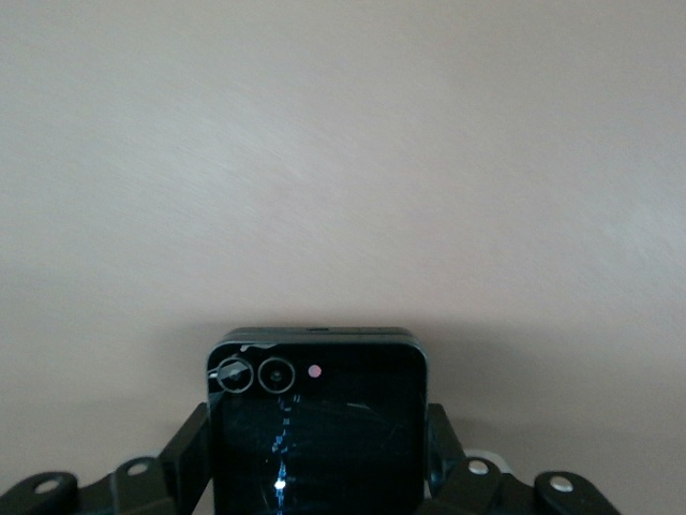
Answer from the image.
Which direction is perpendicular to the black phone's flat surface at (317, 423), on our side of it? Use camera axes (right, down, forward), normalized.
[0.00, 0.01, -1.00]
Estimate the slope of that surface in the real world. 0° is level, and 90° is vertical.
1 degree
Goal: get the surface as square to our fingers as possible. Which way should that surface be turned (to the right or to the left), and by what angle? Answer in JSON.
{"turn": "left", "degrees": 1}
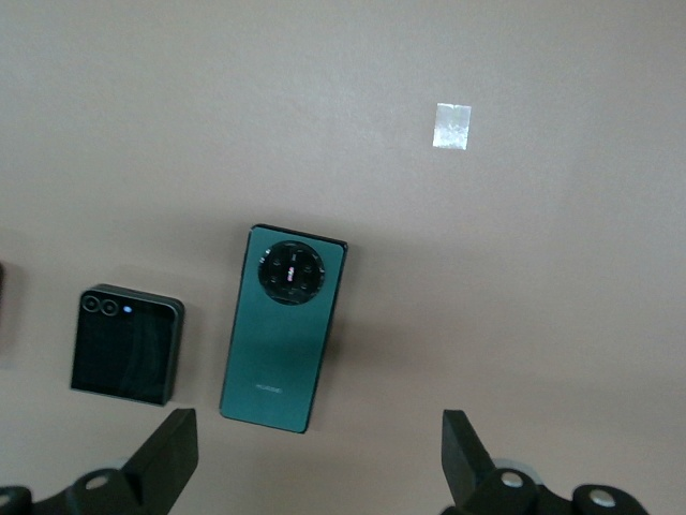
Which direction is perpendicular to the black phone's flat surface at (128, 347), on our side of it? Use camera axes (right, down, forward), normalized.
[0.05, 0.19, -0.98]
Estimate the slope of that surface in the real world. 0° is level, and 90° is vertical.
3 degrees
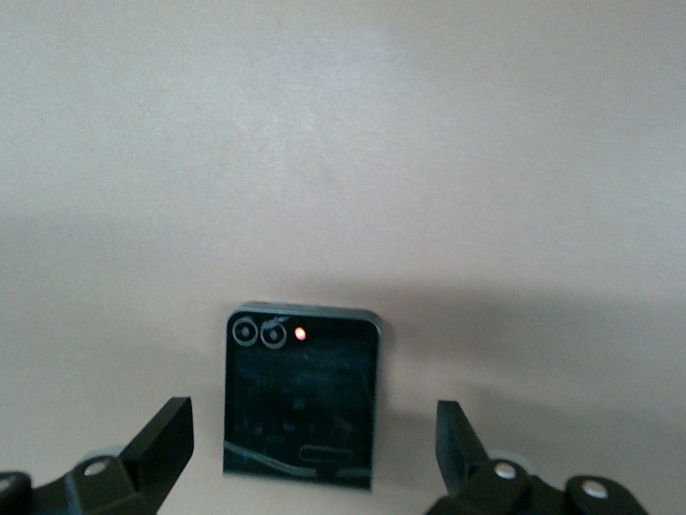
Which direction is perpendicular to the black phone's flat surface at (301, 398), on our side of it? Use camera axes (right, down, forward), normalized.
[-0.11, 0.06, -0.99]
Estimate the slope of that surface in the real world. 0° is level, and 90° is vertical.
1 degree
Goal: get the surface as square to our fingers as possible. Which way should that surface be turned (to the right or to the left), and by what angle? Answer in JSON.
{"turn": "right", "degrees": 6}
